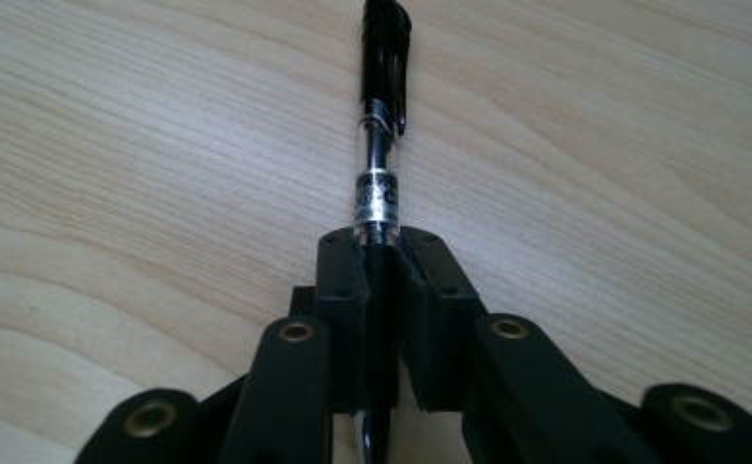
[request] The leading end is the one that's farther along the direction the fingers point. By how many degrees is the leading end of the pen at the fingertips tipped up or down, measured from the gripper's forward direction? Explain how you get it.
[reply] Ends: upper (382,0); lower (380,462)
Axis, lower to upper (right, down, forward): (0.01, -0.95, 0.30)
Fingers: (-0.08, -0.31, 0.95)
Result: up by 55 degrees
